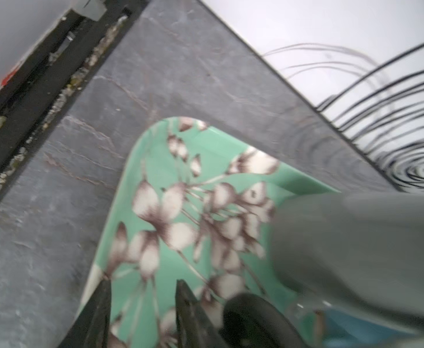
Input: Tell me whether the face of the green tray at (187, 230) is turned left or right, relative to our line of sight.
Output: Right
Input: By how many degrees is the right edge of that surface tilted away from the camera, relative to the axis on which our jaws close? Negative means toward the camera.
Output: 16
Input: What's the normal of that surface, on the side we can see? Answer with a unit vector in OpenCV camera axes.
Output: (0.59, -0.15, -0.79)
